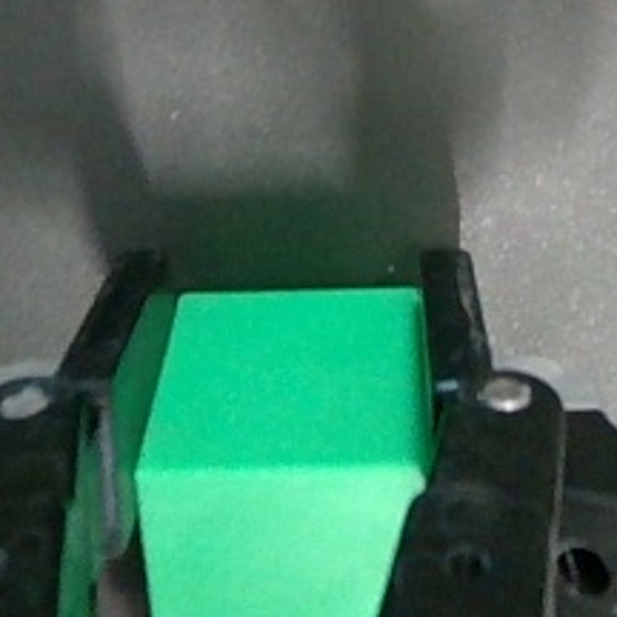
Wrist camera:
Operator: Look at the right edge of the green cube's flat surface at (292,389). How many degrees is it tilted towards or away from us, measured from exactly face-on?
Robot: 5° towards
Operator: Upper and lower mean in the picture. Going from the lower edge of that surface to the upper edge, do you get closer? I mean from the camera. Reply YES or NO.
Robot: NO
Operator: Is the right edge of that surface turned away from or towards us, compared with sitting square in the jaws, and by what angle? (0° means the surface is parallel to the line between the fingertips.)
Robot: 1° towards
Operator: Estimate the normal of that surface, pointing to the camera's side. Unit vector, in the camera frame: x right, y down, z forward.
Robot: [-0.05, -0.78, -0.63]
